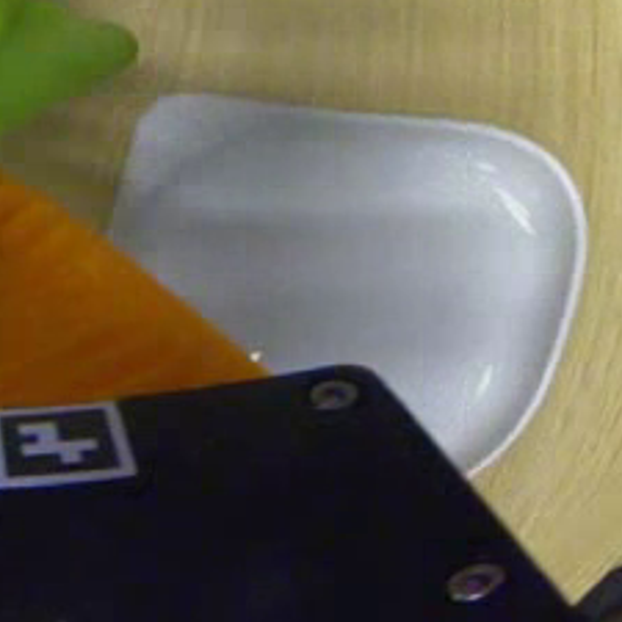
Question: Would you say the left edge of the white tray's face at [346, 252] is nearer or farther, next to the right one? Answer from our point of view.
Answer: nearer

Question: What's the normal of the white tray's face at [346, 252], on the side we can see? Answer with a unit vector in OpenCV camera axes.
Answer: x=0.19, y=0.10, z=-0.98

